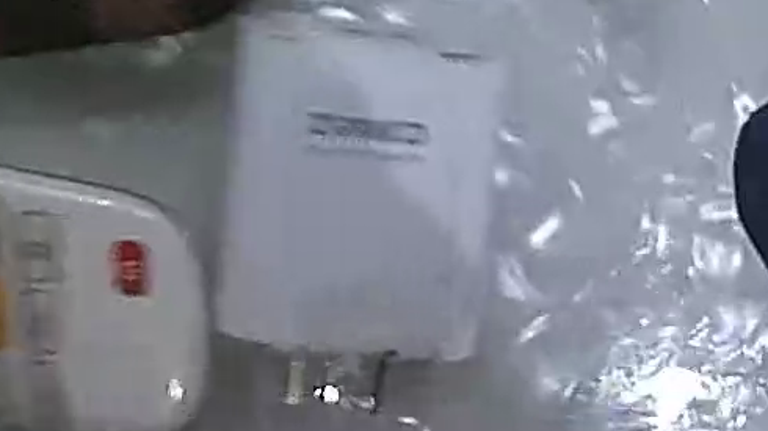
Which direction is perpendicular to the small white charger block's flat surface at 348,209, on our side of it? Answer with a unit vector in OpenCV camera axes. (-0.02, 0.34, -0.94)
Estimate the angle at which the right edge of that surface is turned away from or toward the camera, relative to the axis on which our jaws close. Toward the camera by 4 deg.
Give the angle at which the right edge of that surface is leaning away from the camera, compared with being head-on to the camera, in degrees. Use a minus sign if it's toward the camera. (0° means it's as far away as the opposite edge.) -3
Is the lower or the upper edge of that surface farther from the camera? The lower edge.
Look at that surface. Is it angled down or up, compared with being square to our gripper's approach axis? Up.
